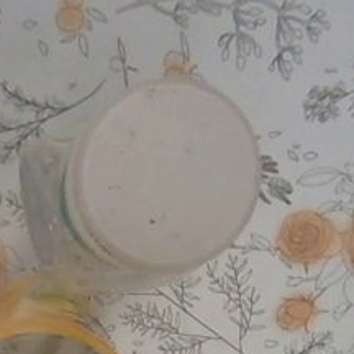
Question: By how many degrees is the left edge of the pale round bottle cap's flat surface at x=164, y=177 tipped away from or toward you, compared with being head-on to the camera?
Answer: 7° toward me

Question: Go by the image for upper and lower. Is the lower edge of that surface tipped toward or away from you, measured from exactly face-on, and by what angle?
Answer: 4° toward me

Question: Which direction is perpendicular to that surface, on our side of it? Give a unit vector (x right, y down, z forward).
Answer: x=0.13, y=-0.06, z=-0.99

